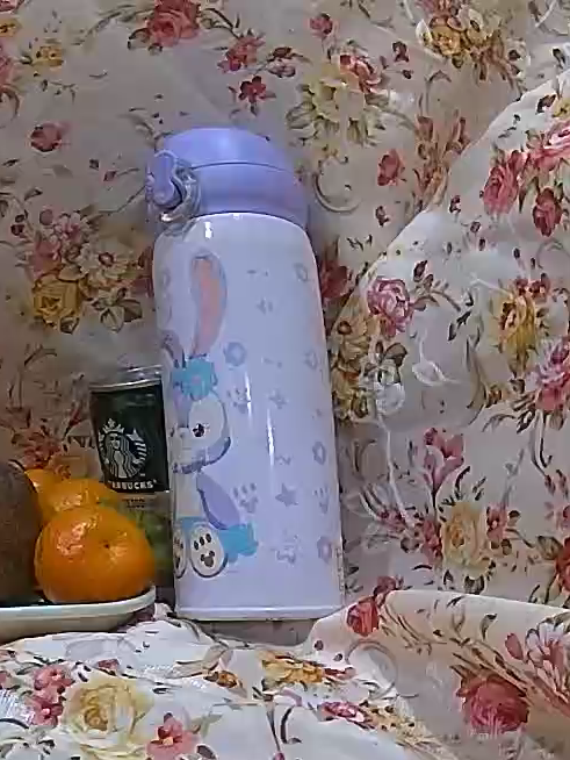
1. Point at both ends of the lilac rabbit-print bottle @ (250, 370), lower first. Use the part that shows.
(266, 619) and (219, 127)
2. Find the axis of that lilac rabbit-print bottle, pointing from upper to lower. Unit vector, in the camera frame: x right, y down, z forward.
x=0.06, y=0.97, z=-0.23
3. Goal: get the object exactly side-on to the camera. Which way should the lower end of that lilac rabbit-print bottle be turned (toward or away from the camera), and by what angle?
Turn it away from the camera by 15°
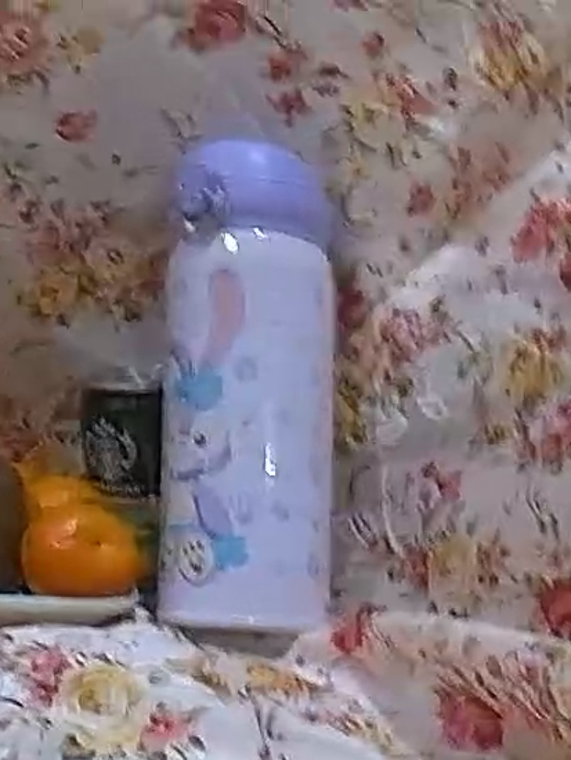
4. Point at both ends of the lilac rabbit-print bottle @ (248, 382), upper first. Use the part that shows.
(243, 140) and (243, 628)
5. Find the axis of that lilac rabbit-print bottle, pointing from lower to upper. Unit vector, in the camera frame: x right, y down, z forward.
x=0.02, y=-0.97, z=0.23
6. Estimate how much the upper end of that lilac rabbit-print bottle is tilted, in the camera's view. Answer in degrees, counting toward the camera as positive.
-14
